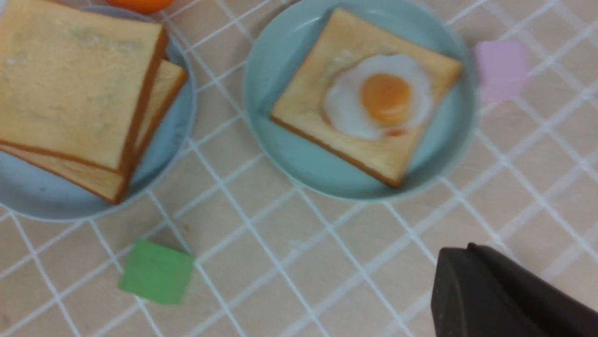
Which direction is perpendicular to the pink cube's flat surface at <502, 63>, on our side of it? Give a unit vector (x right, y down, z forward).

[-0.03, -0.33, -0.94]

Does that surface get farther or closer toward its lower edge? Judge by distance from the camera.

Closer.

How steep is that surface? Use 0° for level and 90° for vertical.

0 degrees.

